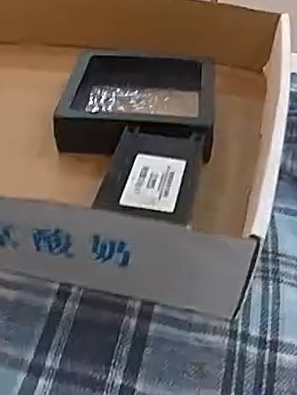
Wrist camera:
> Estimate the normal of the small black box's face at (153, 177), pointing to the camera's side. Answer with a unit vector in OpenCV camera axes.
[0.02, -0.76, -0.65]
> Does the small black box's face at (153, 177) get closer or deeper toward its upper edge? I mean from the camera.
deeper
